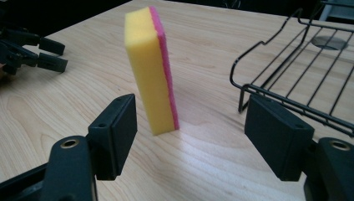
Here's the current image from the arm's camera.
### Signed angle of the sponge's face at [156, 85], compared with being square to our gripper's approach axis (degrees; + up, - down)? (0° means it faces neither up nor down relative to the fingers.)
-25

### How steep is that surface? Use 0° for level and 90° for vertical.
90°.

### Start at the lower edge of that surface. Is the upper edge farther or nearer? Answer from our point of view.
Nearer.

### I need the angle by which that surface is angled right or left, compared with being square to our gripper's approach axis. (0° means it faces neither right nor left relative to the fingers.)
Right by 12°.

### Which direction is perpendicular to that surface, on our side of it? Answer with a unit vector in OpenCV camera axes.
[0.18, 0.67, -0.72]

